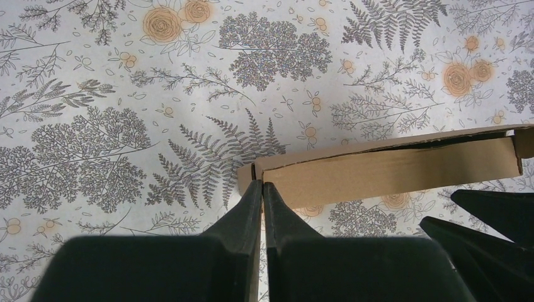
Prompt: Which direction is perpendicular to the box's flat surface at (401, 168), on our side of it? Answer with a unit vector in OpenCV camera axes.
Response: x=0.19, y=0.02, z=-0.98

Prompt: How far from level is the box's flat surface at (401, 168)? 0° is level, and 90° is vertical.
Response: 5 degrees

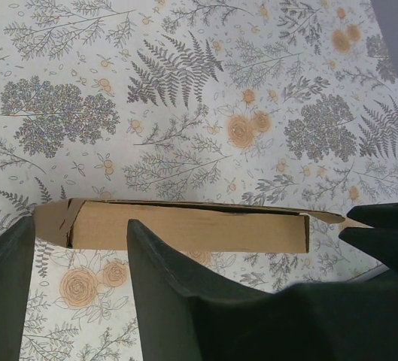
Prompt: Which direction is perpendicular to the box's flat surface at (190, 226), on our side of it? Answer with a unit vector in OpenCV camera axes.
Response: x=0.59, y=0.05, z=-0.80

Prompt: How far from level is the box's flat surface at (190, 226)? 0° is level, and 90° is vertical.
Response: 13 degrees

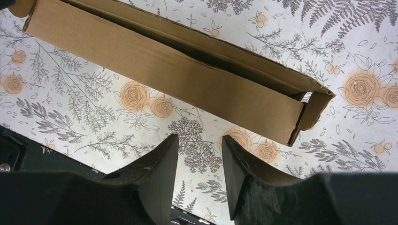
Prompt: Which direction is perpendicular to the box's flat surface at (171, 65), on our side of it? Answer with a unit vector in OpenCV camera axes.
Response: x=-0.12, y=0.09, z=-0.99

